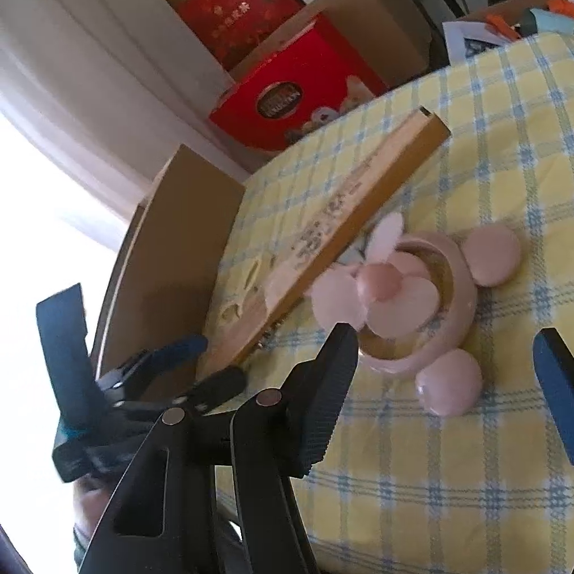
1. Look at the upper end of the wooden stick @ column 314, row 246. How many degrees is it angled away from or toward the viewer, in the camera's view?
toward the viewer by 30°
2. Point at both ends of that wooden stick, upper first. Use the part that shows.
column 436, row 116 and column 207, row 385
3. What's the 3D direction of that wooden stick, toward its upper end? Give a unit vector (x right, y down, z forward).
x=0.56, y=-0.66, z=-0.51
